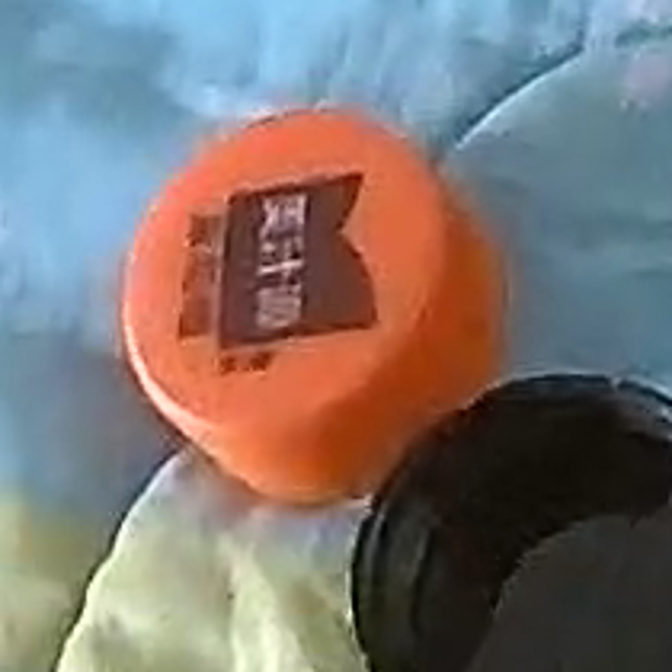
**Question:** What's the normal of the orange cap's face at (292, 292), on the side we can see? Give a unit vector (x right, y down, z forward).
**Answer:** x=-0.43, y=-0.40, z=-0.81

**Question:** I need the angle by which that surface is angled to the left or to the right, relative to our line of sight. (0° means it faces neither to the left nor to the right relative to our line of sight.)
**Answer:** left by 29°

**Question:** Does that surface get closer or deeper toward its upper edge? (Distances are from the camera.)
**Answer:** deeper

